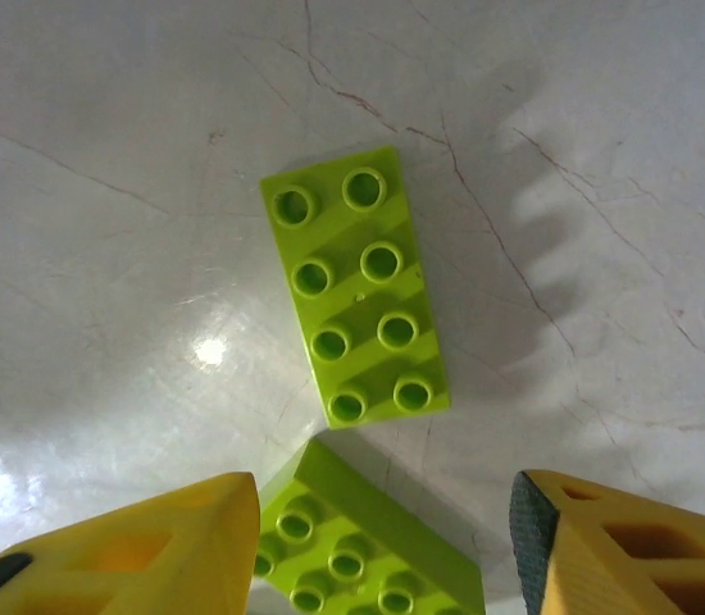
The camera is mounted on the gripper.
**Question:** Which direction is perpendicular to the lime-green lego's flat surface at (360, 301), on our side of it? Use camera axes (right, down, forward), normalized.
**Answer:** x=-0.12, y=0.27, z=-0.95

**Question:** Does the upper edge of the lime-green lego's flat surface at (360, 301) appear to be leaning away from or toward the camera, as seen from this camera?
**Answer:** Toward.

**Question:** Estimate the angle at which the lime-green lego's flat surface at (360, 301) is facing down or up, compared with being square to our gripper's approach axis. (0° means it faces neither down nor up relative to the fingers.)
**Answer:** 10 deg up.

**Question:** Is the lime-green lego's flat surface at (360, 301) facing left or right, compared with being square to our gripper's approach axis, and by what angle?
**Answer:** 4 deg left.

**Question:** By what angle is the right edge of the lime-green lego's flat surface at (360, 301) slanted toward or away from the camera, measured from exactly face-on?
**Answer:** 6 deg toward.

